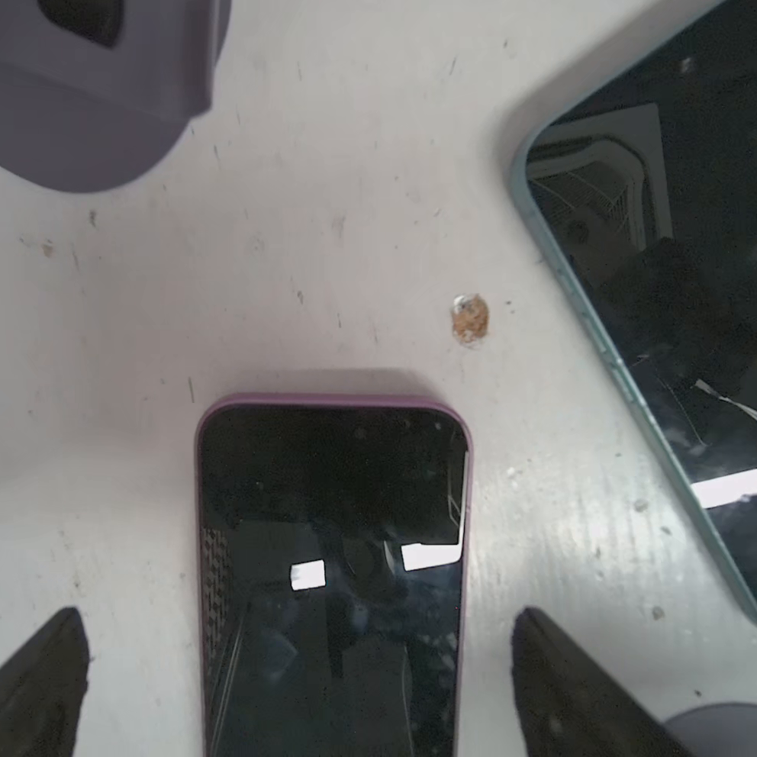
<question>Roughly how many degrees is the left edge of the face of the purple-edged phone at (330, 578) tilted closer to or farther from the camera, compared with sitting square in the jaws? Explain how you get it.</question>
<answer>Normal (right, down, forward): [0.11, 0.19, -0.98]
Line between the fingertips: [0.98, -0.01, 0.18]
Result: 4° farther from the camera</answer>
